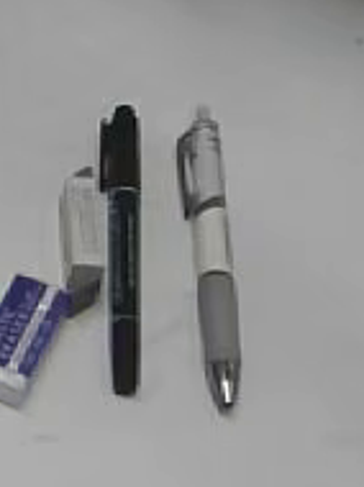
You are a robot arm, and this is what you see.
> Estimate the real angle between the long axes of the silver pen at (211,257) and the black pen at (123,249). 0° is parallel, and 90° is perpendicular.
3°
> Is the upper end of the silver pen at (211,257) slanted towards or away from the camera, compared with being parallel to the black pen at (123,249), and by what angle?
Away by 2°
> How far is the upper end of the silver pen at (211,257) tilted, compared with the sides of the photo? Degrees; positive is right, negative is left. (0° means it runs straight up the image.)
-6
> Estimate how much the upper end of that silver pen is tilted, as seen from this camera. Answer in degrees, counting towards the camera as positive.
-44
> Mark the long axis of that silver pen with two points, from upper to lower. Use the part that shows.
(195,107) and (229,408)
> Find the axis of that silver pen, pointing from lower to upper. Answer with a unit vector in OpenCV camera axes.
(-0.06, -0.71, 0.70)
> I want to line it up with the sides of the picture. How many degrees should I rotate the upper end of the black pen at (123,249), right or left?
Turn it right by 2°
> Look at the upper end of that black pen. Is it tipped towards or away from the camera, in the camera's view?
Away
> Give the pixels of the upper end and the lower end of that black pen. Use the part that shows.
(119,106) and (128,393)
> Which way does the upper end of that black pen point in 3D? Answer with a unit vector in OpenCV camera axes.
(-0.05, -0.74, 0.67)
